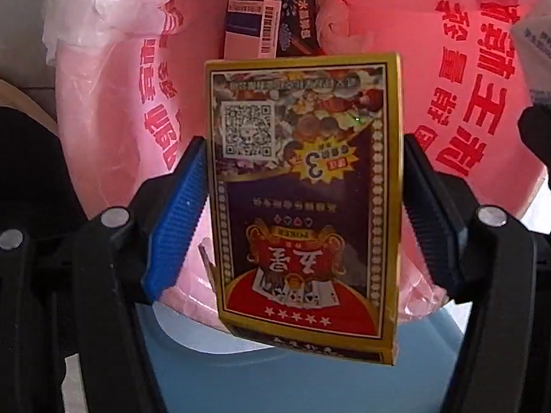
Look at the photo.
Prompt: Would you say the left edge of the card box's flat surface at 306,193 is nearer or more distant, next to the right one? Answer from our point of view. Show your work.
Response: Normal (right, down, forward): x=-0.37, y=0.24, z=-0.90
Result: more distant

